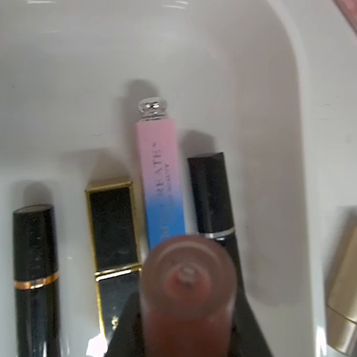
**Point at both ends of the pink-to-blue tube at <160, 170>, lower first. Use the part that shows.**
<170, 246> and <152, 97>

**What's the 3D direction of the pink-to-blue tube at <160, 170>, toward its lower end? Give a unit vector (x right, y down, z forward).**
x=0.14, y=0.99, z=0.10

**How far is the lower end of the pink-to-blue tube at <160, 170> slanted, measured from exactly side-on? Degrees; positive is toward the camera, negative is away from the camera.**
-4

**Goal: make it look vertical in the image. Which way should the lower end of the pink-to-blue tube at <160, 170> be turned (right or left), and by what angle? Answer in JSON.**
{"turn": "left", "degrees": 7}

